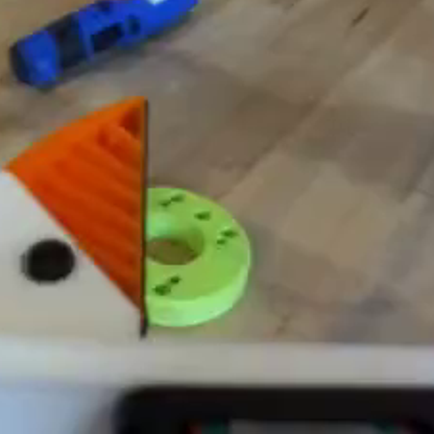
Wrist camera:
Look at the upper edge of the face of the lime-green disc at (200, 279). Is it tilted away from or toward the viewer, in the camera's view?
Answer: Away.
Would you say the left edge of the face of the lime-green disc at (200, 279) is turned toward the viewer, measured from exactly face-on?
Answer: Yes.
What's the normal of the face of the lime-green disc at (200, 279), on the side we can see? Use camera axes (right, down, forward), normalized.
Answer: x=0.17, y=-0.71, z=-0.69
